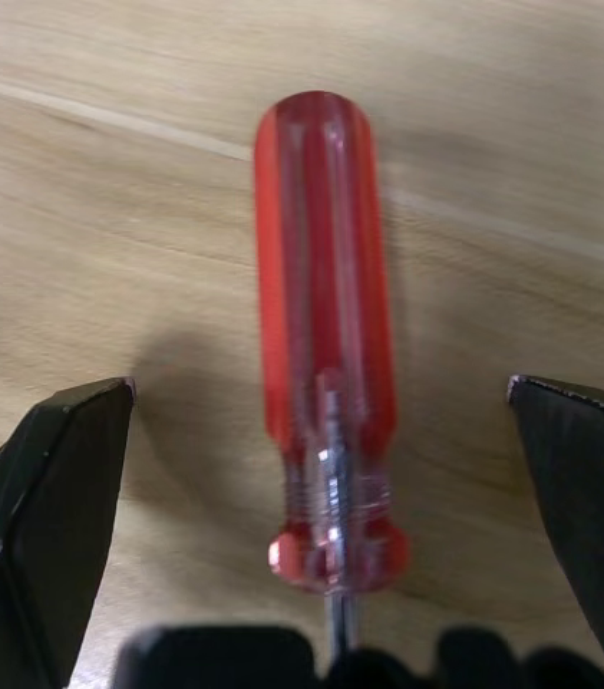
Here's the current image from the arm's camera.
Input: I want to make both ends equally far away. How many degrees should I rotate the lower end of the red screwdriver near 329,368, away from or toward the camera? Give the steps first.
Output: Ends: lower 350,654; upper 308,92
Axis, upper to lower (right, down, forward): (0.06, 0.98, -0.20)
Result: Turn it away from the camera by 11°
